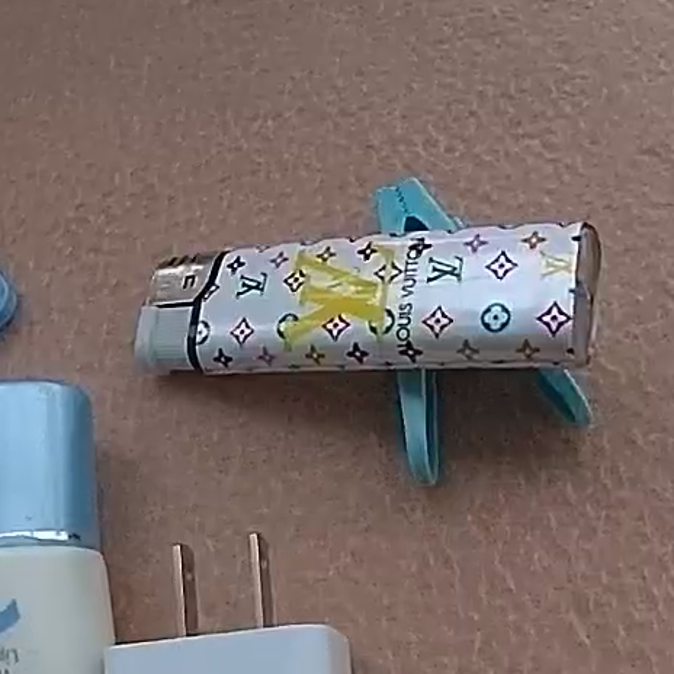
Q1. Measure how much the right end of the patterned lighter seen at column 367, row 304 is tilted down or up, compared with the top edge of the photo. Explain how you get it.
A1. Ends: right column 601, row 296; left column 134, row 323
Result: Up by 3 degrees

